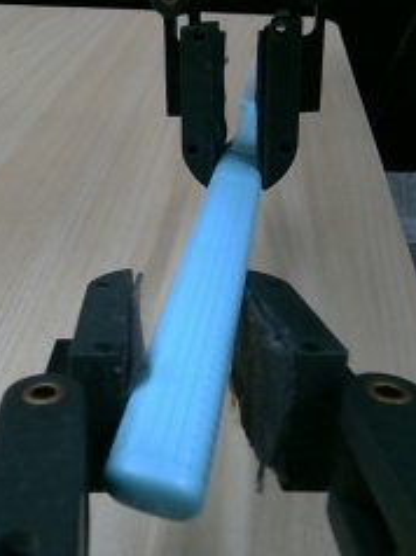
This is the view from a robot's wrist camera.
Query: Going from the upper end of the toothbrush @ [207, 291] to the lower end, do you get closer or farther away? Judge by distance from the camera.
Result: Closer
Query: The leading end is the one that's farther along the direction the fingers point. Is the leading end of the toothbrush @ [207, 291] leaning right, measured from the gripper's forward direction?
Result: Yes
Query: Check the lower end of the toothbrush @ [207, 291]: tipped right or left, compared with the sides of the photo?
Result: Left
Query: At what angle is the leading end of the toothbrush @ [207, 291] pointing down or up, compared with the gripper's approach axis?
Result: 25 degrees up
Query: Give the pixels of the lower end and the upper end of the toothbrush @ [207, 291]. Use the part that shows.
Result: [148, 512] and [266, 71]
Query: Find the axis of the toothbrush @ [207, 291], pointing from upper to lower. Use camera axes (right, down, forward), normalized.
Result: [-0.18, 0.66, -0.73]
